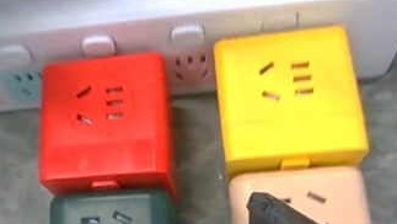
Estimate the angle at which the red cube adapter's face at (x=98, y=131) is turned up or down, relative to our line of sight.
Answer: 20 degrees up
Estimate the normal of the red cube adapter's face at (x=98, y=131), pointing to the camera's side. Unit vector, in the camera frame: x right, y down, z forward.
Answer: x=-0.02, y=-0.37, z=-0.93
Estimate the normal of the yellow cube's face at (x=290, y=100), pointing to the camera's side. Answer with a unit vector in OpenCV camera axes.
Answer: x=-0.05, y=-0.32, z=-0.94
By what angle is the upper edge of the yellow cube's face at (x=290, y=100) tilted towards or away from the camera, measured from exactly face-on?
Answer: 20 degrees away from the camera
